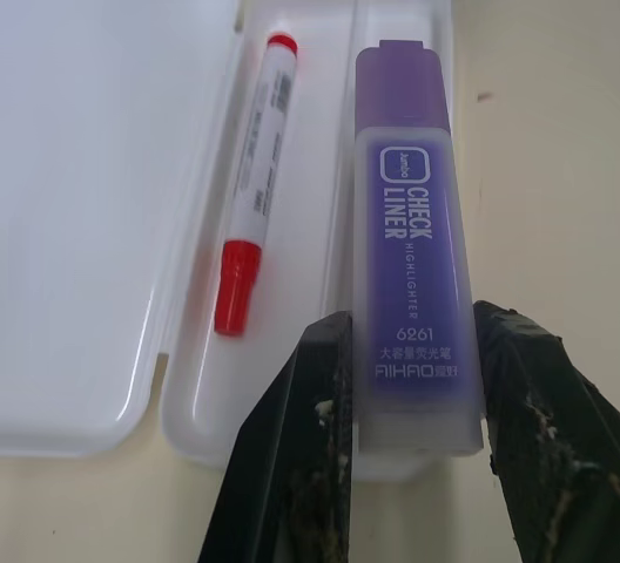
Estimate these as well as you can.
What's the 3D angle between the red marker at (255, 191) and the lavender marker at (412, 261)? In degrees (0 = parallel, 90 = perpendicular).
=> 5 degrees
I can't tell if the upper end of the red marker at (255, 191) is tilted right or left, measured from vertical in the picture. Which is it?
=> right
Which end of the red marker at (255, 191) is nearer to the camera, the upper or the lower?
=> the lower end
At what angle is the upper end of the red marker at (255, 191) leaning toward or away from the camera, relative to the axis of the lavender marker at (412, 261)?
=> toward the camera by 4 degrees
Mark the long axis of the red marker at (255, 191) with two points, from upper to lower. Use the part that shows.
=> (285, 34) and (228, 336)
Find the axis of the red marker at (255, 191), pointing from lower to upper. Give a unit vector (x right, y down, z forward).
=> x=0.11, y=-0.92, z=0.37
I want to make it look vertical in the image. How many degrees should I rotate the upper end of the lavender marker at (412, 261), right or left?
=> turn it right by 2 degrees
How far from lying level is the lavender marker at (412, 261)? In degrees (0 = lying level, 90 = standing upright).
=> 8 degrees
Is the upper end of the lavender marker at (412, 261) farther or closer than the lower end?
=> farther
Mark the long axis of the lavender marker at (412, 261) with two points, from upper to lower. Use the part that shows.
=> (405, 38) and (418, 477)
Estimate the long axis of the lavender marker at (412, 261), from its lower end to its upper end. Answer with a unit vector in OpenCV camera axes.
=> x=0.07, y=-0.90, z=0.44
